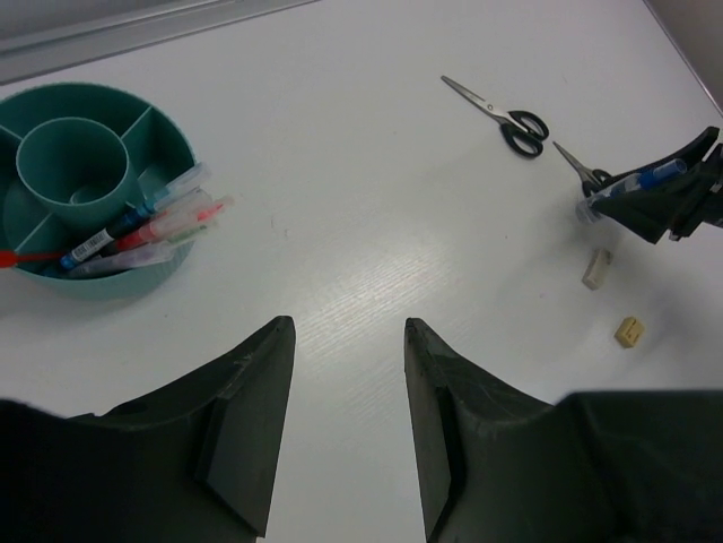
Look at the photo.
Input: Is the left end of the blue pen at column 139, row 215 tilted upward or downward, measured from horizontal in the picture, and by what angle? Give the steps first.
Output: Ends: left column 62, row 267; right column 208, row 168
Result: 34 degrees down
